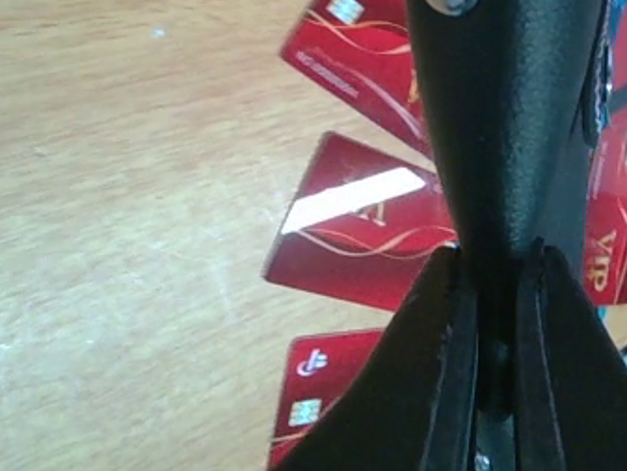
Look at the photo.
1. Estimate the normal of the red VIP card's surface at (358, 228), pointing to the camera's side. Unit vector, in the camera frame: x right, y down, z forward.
[0.43, 0.32, -0.84]
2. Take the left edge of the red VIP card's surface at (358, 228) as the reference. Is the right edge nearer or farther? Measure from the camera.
farther
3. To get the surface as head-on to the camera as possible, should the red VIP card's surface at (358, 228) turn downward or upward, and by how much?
turn it upward by 21 degrees
